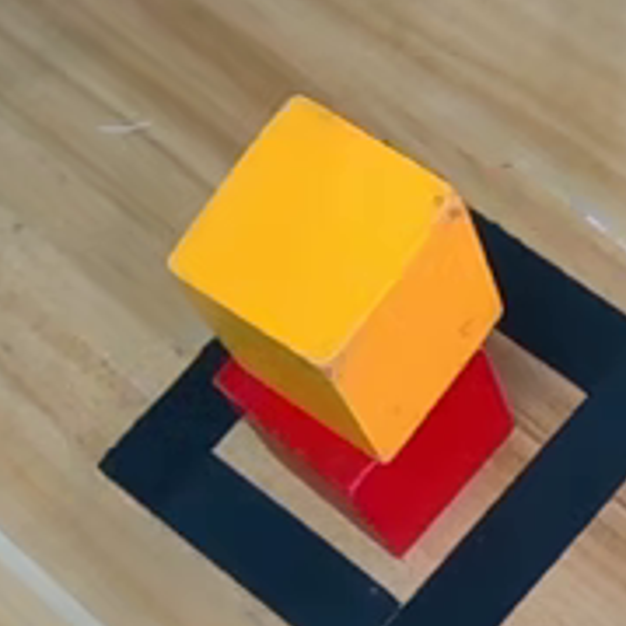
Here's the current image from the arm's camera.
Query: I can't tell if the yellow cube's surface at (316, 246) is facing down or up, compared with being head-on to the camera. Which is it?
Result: up
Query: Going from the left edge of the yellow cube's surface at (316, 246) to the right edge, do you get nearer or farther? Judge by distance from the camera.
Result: nearer
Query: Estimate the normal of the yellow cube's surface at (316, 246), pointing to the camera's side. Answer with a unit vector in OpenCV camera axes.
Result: (-0.31, -0.47, -0.83)
